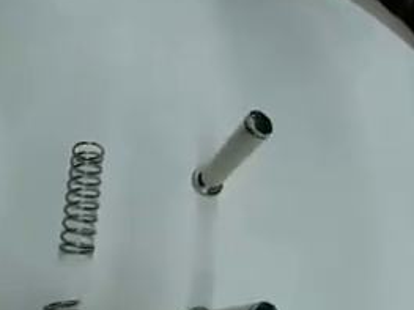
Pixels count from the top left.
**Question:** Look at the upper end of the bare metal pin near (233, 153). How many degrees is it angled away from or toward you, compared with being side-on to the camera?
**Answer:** 51° toward

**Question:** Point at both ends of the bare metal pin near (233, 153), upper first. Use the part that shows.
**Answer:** (266, 115) and (198, 191)

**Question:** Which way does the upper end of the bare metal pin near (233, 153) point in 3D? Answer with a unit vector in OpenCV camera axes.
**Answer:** [0.38, -0.47, -0.79]

